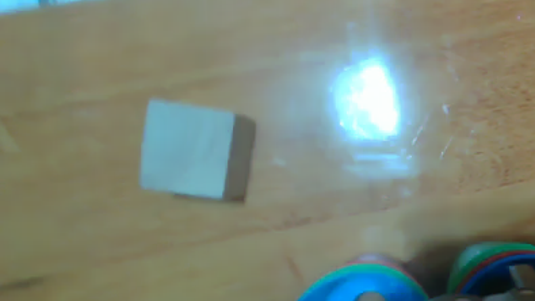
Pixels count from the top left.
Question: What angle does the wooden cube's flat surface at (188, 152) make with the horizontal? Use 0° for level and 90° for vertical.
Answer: 1 deg

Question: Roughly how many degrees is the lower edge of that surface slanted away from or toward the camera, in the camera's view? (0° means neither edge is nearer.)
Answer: 0 deg

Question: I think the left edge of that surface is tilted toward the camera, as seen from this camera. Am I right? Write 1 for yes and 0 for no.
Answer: 0

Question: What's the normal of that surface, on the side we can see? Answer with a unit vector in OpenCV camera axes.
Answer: [-0.19, 0.00, -0.98]

